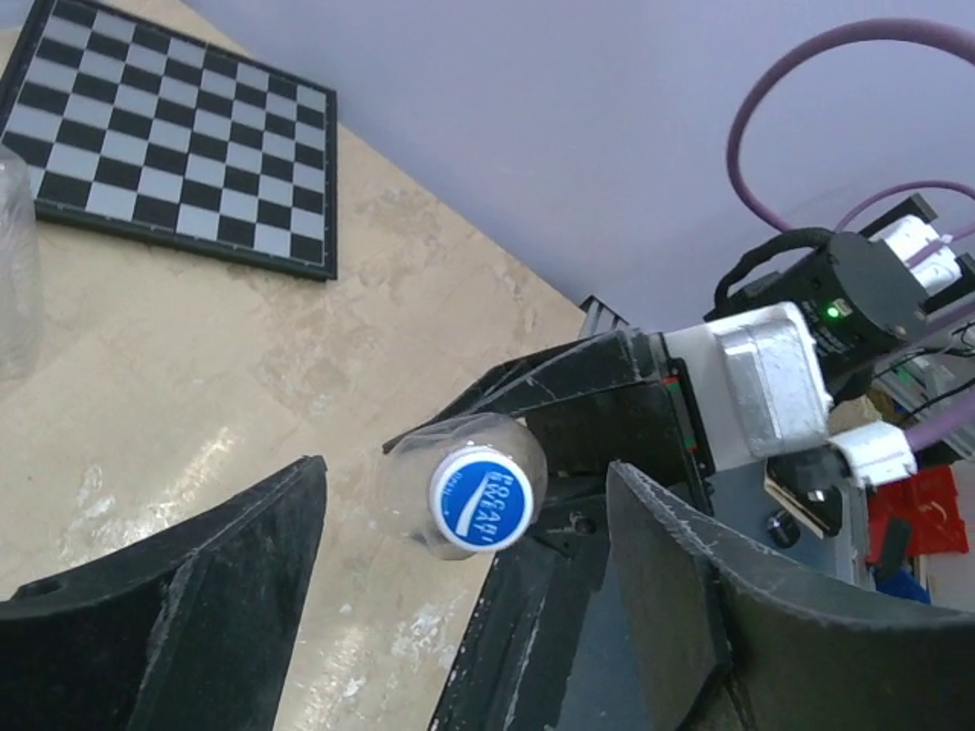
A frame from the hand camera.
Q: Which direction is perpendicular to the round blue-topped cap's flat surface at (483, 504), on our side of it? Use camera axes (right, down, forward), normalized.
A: (0.15, -0.13, -0.98)
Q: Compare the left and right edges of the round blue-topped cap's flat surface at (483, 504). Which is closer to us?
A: the left edge
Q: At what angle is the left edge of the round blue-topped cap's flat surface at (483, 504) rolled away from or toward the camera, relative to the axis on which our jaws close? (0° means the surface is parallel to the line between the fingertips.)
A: 8 deg toward the camera
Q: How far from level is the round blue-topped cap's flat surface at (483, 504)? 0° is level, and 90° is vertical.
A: 32 deg
